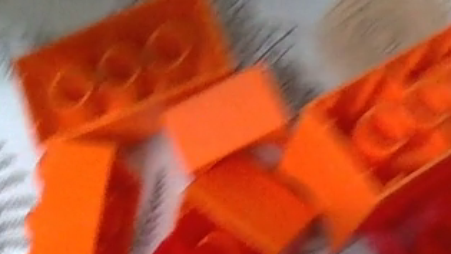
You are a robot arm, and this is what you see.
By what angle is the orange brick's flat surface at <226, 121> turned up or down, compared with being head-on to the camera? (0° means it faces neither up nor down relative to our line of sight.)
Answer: Up by 25 degrees.
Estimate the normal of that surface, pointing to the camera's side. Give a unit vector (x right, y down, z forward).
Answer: x=-0.12, y=-0.41, z=-0.90
